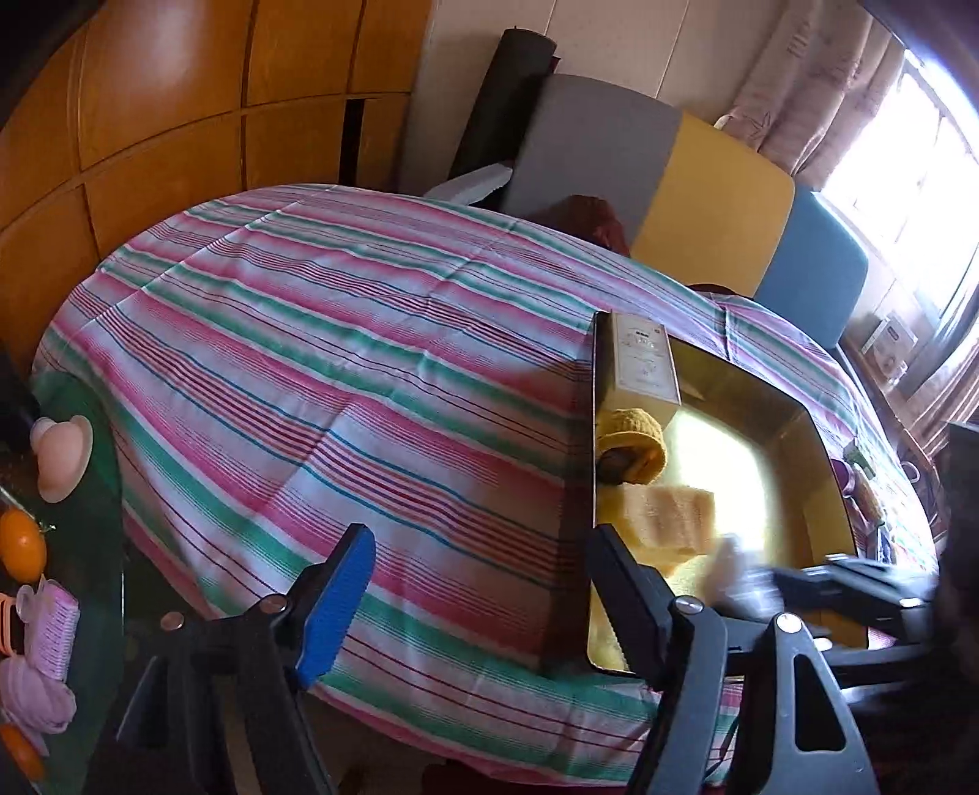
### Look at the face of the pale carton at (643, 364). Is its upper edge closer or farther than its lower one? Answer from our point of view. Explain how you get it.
Normal (right, down, forward): x=0.12, y=-0.65, z=-0.75
Result: farther

